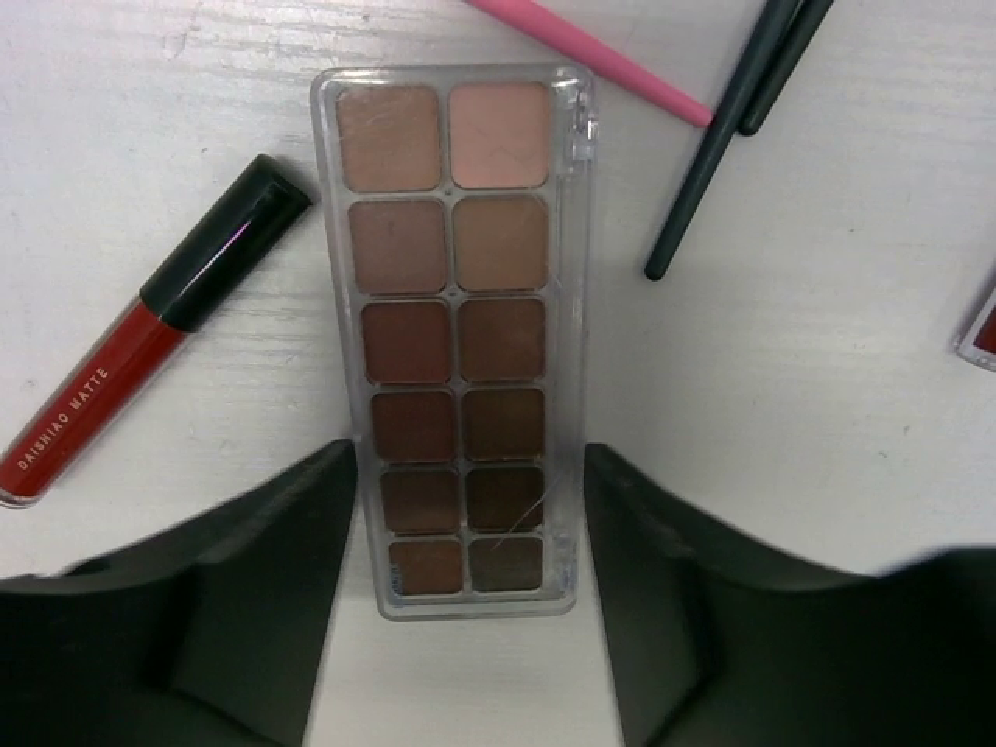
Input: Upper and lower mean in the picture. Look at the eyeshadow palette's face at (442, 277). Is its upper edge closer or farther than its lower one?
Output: Closer
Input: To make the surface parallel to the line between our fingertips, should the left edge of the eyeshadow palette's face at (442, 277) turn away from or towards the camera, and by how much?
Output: Turn it 3° away from the camera
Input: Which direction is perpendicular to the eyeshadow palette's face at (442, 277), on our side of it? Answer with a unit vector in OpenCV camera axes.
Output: x=0.05, y=0.35, z=-0.93
